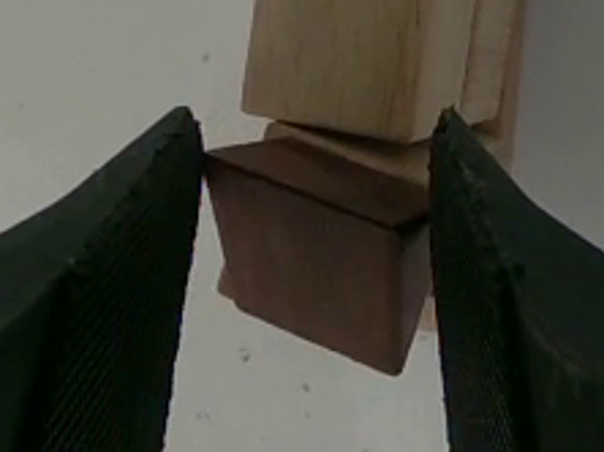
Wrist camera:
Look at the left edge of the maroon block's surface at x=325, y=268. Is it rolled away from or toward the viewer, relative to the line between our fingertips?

Away from the viewer.

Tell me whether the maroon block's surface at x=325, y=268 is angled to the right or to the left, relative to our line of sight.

To the left.

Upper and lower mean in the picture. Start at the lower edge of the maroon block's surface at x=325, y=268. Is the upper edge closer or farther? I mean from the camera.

Closer.

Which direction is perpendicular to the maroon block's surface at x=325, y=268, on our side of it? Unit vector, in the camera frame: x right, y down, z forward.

(-0.42, 0.64, -0.65)

